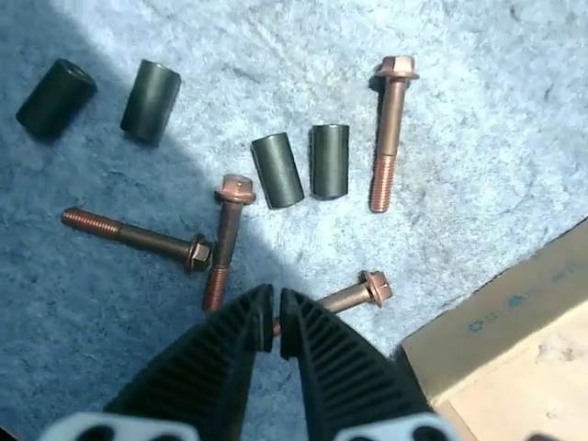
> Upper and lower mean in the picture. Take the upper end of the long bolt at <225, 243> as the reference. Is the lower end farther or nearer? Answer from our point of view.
Farther.
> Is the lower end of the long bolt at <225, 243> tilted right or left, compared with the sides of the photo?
Left.
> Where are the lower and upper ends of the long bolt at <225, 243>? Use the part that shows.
<209, 312> and <240, 175>
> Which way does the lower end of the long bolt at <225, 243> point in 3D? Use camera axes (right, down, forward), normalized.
[-0.25, 0.92, 0.30]
